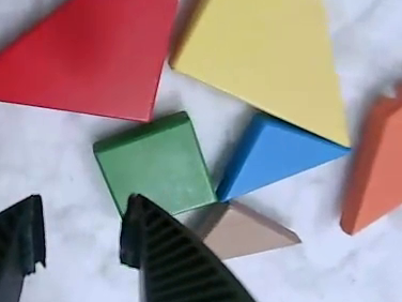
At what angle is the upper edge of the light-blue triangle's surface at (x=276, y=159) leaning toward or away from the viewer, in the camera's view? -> Toward by 28°
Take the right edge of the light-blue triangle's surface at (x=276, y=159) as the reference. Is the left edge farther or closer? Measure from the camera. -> Closer
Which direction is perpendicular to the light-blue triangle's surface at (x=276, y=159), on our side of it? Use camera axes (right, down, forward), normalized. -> [0.22, 0.43, -0.88]
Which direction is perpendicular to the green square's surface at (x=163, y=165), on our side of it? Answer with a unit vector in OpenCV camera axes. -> [0.23, 0.41, -0.88]
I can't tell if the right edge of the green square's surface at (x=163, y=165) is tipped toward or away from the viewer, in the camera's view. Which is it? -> Away
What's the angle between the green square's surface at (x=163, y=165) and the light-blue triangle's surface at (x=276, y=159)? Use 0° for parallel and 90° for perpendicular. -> 2°
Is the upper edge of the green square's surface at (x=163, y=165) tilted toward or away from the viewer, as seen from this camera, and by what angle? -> Toward by 26°
